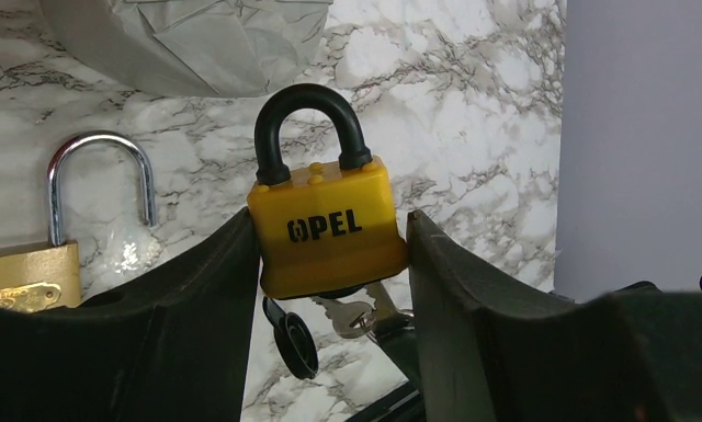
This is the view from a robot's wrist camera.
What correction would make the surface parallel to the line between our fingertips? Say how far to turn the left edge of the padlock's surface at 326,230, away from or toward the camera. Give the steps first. Normal (right, down, forward): [0.06, 0.30, -0.95]
Line between the fingertips: [1.00, 0.00, -0.01]
Result: Turn it away from the camera by 4°
